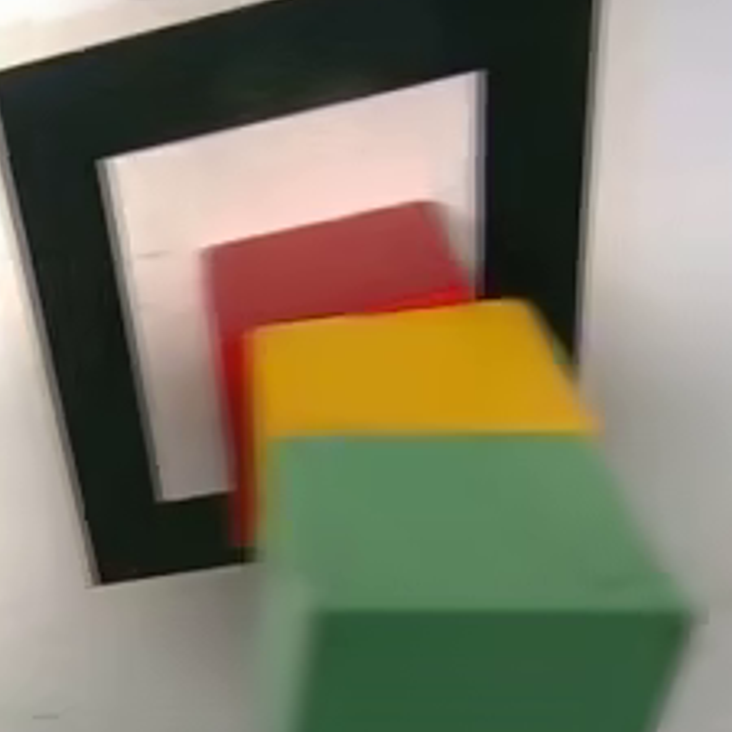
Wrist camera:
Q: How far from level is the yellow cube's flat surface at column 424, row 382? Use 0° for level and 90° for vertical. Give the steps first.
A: Normal (right, down, forward): [-0.01, -0.91, -0.41]
Up: [0.16, 0.42, -0.89]
Result: 89 deg.
